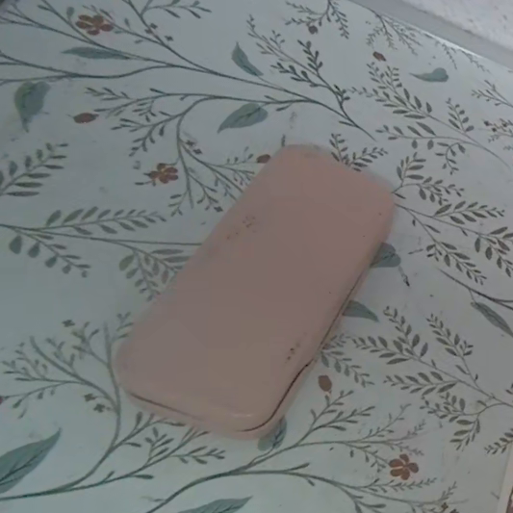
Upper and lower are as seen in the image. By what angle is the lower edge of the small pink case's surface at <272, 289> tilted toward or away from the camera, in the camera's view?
29 degrees toward.
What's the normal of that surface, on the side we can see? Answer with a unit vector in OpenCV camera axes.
[0.02, -0.51, -0.86]
